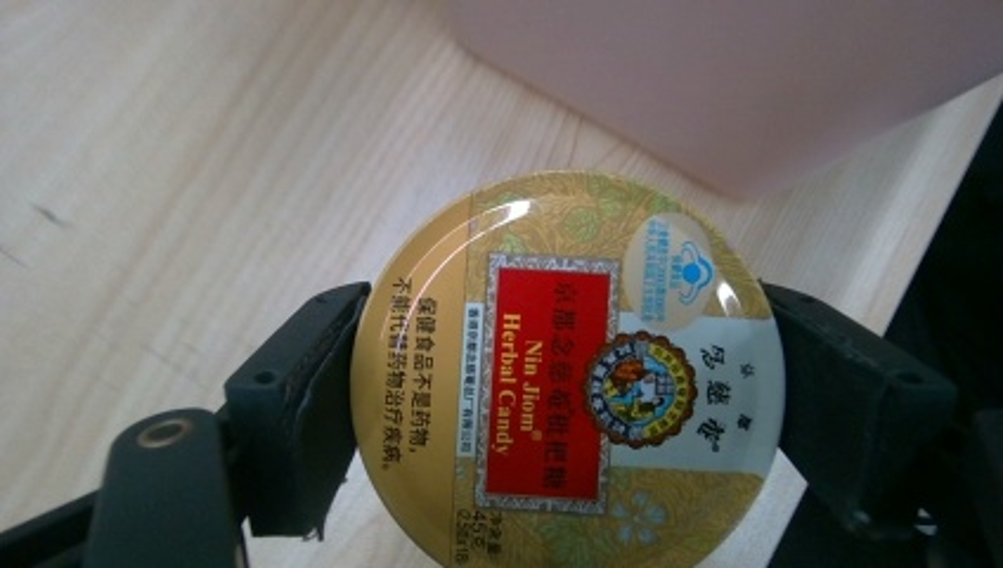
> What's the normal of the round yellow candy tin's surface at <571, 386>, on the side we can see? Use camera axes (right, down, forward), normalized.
x=-0.02, y=-0.05, z=-1.00
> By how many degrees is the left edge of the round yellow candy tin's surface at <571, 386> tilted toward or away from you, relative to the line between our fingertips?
Away by 1°.
